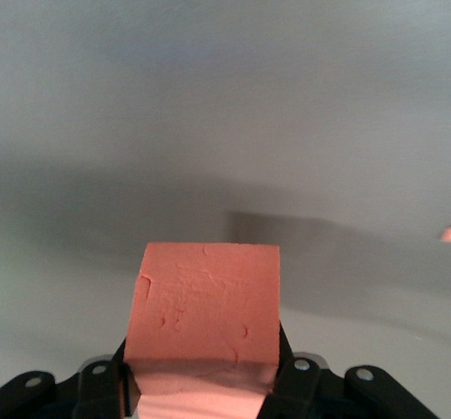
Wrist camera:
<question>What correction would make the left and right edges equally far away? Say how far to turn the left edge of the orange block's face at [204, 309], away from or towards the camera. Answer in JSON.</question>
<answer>{"turn": "towards", "degrees": 5}</answer>
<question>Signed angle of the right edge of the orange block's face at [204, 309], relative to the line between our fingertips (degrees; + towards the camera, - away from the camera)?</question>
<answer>1</answer>
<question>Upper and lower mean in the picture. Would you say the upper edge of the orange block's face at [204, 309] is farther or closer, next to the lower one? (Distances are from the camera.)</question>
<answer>farther</answer>
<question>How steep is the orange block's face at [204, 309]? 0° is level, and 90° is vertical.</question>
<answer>74 degrees</answer>
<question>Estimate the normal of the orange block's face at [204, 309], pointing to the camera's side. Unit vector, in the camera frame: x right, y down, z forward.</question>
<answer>x=-0.03, y=-0.67, z=-0.74</answer>
